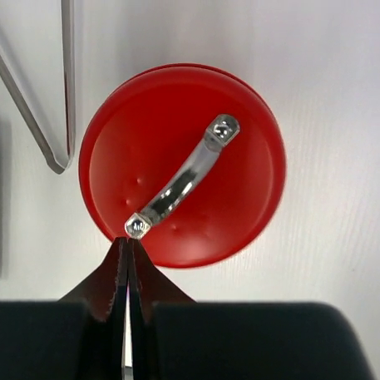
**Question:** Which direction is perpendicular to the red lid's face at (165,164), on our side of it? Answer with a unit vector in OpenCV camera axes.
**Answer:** (-0.10, 0.24, -0.97)

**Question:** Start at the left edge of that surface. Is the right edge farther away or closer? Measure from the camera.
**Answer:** closer

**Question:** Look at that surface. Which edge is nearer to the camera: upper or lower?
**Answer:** upper

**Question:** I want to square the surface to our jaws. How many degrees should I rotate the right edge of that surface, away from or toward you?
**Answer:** turn it 15° away from me

